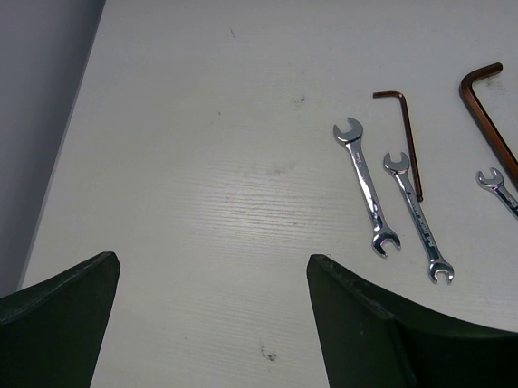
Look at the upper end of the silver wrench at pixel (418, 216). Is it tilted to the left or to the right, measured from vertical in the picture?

to the left

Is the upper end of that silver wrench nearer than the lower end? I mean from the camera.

no

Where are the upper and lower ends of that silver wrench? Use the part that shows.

(391, 151) and (445, 284)

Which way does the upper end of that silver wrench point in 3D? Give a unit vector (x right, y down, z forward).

x=-0.24, y=-0.90, z=0.36

